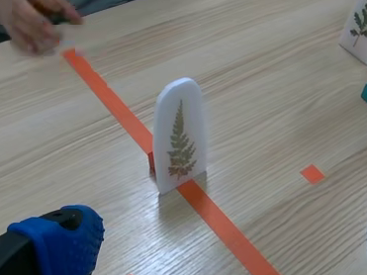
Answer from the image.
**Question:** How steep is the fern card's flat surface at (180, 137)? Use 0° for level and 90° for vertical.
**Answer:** 85 degrees

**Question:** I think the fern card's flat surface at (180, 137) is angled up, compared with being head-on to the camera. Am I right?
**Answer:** No

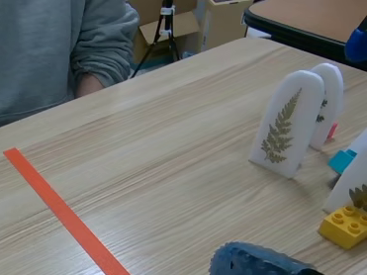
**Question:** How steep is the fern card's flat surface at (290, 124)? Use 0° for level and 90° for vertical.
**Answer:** 86 degrees

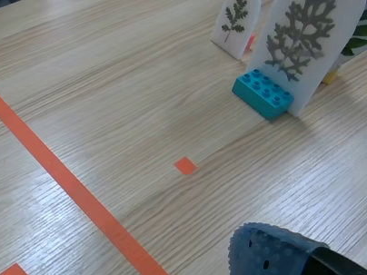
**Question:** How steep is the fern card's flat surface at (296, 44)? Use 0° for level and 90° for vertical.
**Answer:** 88 degrees

